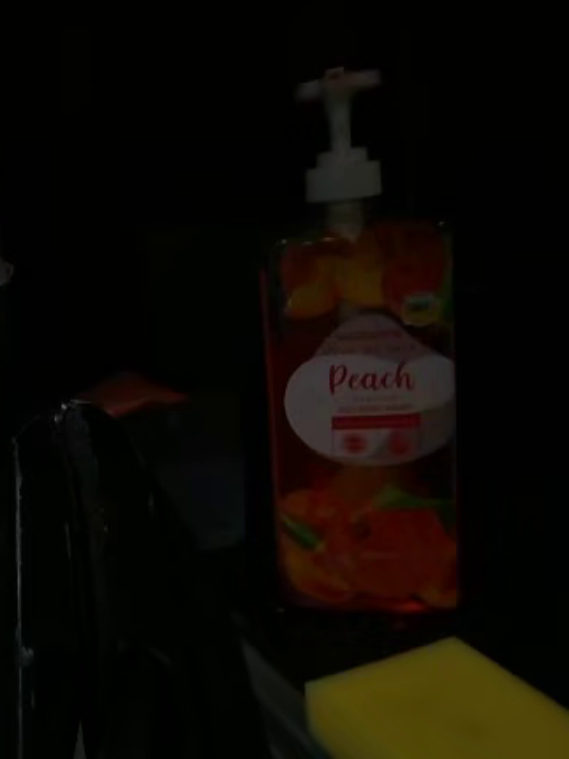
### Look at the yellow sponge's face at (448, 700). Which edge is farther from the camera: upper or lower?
the upper edge

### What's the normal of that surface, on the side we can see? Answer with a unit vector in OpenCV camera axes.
(-0.08, -0.94, -0.33)

